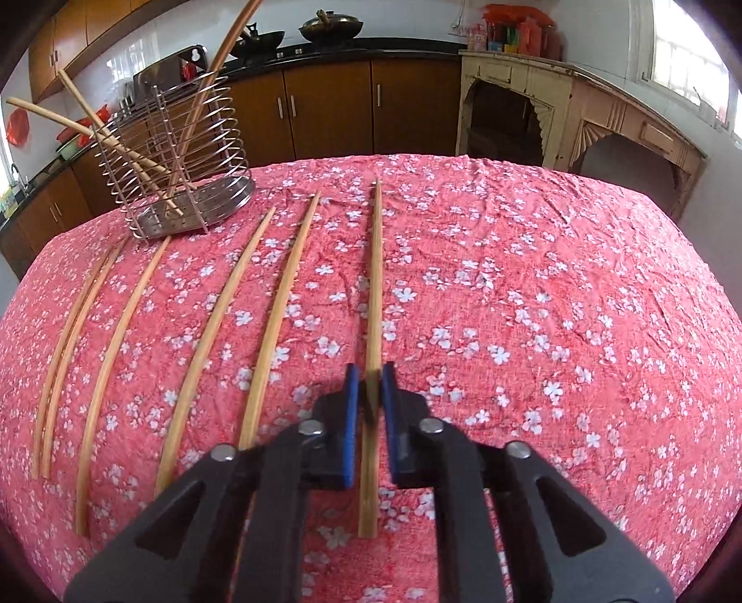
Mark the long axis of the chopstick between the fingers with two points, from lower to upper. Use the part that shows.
(x=367, y=537) and (x=378, y=177)
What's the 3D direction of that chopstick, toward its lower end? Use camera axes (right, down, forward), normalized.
[-0.03, 0.76, -0.65]
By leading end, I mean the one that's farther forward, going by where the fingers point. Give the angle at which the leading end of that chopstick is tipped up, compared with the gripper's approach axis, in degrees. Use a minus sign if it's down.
35
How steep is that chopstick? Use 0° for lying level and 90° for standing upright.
0 degrees
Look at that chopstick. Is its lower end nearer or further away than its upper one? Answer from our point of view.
nearer
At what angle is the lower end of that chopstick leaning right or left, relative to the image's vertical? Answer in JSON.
{"direction": "left", "degrees": 2}
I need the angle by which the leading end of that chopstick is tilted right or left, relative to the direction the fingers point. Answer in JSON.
{"direction": "right", "degrees": 2}
